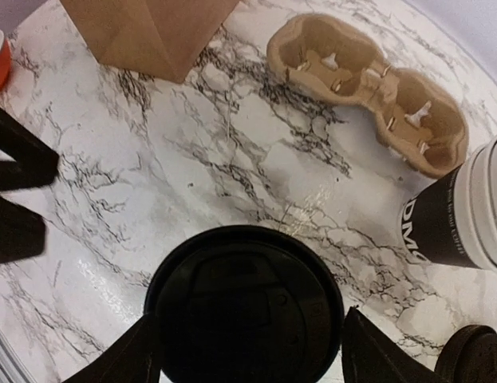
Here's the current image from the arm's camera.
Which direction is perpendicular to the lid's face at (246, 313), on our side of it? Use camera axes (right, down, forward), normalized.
x=0.00, y=-0.22, z=-0.98
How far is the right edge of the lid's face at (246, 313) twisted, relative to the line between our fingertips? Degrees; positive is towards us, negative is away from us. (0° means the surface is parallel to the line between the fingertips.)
0
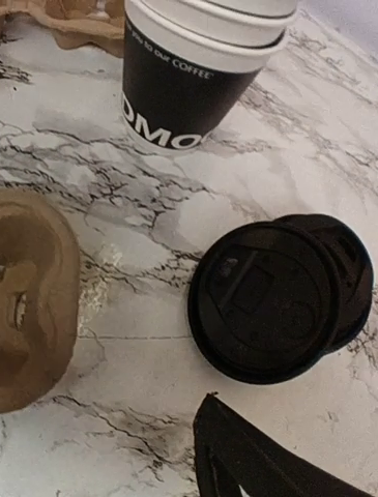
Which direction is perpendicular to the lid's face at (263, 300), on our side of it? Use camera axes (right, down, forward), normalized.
x=-0.16, y=-0.26, z=-0.95
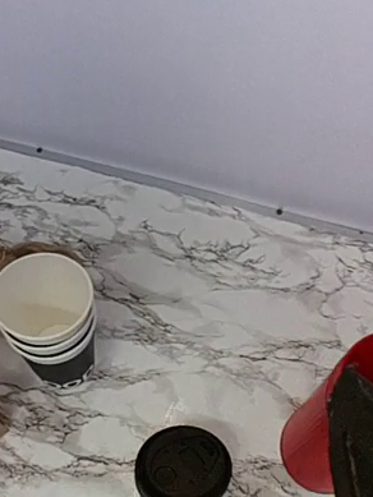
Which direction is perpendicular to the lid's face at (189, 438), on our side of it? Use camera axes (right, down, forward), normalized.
x=0.03, y=-0.74, z=-0.67
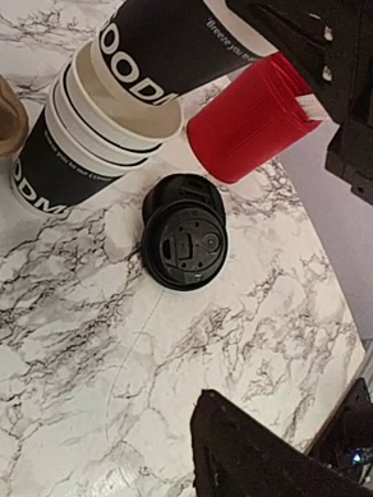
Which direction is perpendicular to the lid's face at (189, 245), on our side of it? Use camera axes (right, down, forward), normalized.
x=0.44, y=-0.02, z=-0.90
